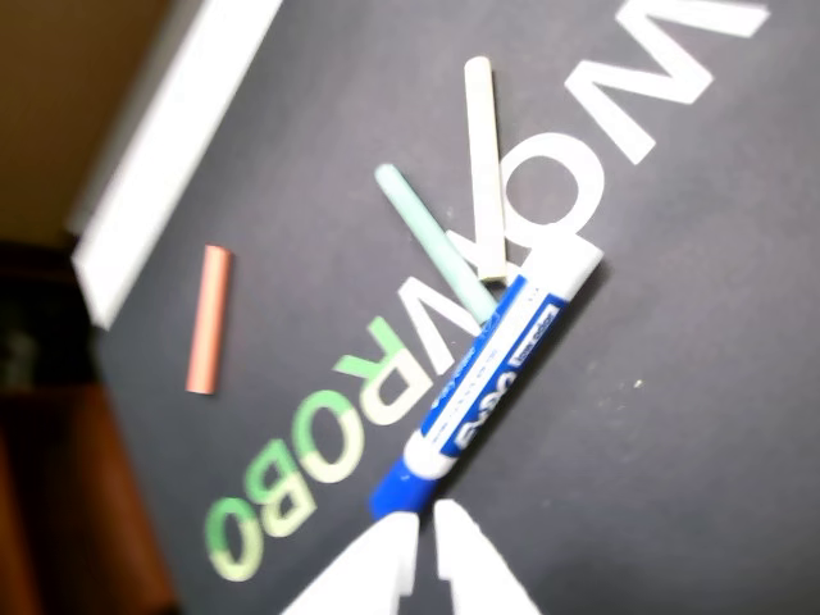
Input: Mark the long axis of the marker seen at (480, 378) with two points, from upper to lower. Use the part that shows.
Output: (577, 236) and (381, 524)
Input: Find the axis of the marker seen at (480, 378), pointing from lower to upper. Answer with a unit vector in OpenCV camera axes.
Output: (0.49, -0.83, -0.27)
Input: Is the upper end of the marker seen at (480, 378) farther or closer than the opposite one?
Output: closer
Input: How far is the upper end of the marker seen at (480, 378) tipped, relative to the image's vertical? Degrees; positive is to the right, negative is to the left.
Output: 34
